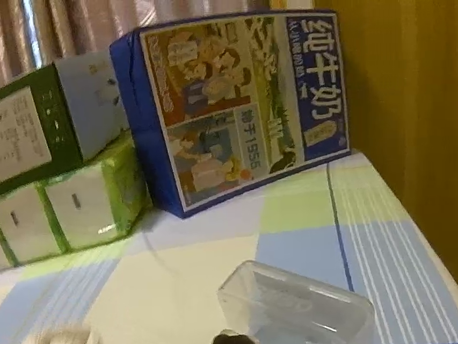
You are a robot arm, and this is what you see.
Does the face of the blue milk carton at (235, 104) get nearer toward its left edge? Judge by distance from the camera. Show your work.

Normal (right, down, forward): [0.53, 0.13, -0.84]
Result: Yes.

